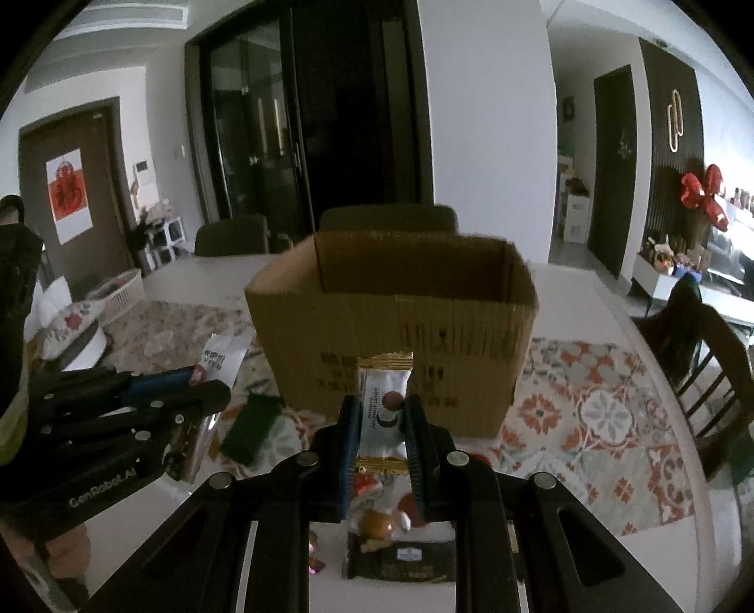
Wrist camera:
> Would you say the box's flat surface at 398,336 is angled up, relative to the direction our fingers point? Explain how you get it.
Normal (right, down, forward): (-0.27, 0.52, -0.81)
Fingers: (0.01, -0.19, 0.98)
Result: No.
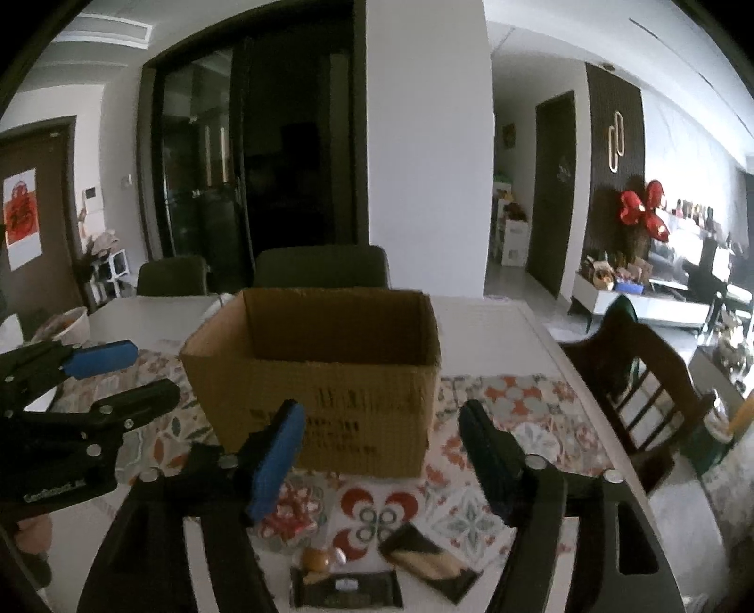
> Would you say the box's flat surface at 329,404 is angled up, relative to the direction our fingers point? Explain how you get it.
Normal (right, down, forward): (-0.09, 0.44, -0.90)
Fingers: (0.01, -0.19, 0.98)
Result: No.
